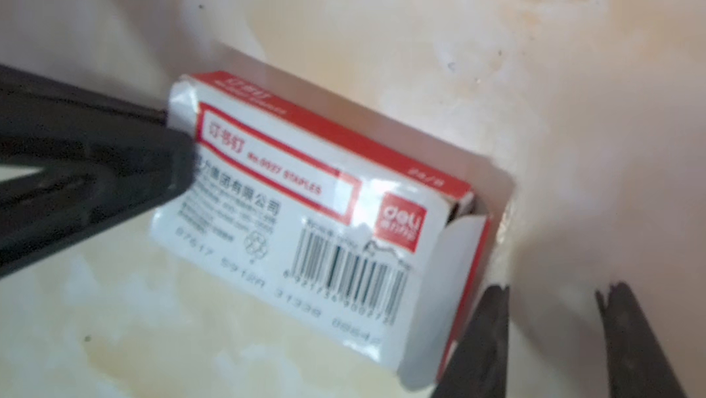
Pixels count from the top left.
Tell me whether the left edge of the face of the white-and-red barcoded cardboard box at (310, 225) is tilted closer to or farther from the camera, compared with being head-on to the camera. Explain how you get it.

Normal (right, down, forward): [-0.55, 0.28, -0.78]
Result: Farther.

